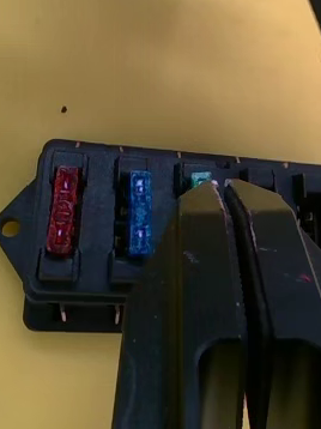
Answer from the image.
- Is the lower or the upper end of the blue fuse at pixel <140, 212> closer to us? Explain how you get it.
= Ends: upper <140, 170>; lower <140, 256>
Axis, lower to upper (right, down, forward): x=-0.02, y=-0.96, z=0.28
Result: Lower.
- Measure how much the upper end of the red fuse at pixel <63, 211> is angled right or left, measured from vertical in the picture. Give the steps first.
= Ends: upper <69, 166>; lower <57, 256>
Result: Right by 8 deg.
